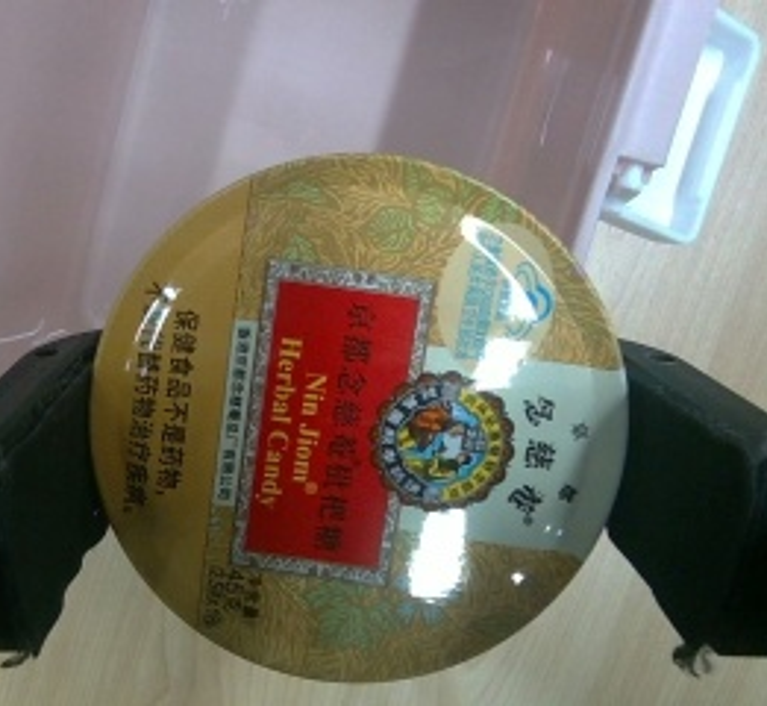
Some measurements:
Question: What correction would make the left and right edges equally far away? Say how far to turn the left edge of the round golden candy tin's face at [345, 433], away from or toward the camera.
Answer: turn it 3 deg away from the camera

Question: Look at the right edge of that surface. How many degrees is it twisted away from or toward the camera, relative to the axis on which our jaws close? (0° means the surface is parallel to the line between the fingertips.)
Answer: 2 deg toward

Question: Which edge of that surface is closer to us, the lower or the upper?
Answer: upper

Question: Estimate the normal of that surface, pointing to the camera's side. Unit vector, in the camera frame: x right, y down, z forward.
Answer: (0.11, 0.14, -0.98)

